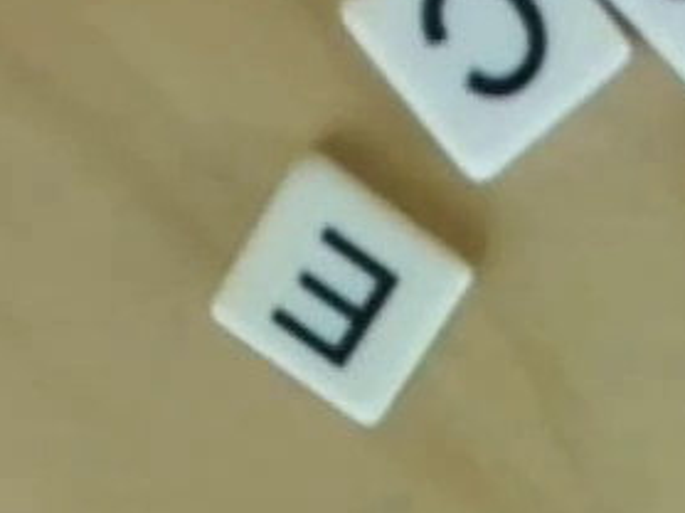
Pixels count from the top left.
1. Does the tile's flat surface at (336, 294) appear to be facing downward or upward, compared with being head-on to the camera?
Downward
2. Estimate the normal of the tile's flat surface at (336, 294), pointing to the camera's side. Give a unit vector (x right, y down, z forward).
x=-0.24, y=0.24, z=-0.94
